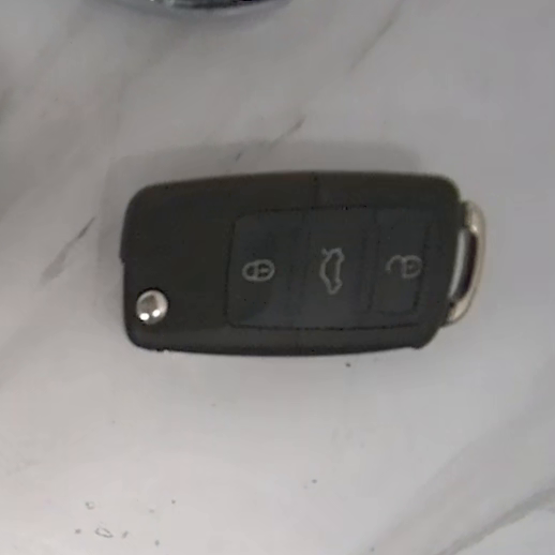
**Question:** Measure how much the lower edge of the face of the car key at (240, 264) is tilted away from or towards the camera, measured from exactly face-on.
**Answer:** 1 degree towards

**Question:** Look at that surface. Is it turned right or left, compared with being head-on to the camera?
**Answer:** right

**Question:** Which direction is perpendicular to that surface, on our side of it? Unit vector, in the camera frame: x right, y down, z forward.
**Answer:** x=0.24, y=0.01, z=-0.97

